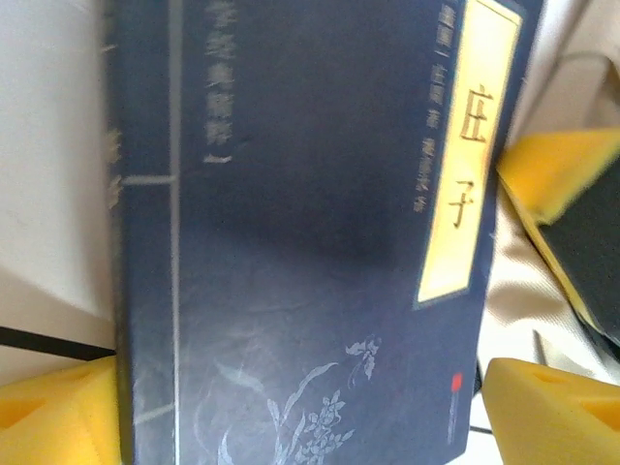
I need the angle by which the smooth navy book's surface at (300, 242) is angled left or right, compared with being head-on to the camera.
Right by 33 degrees.
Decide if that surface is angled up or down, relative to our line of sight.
Down.
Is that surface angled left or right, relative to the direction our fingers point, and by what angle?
Right by 34 degrees.
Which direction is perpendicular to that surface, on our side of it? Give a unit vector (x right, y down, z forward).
x=0.54, y=0.21, z=-0.81
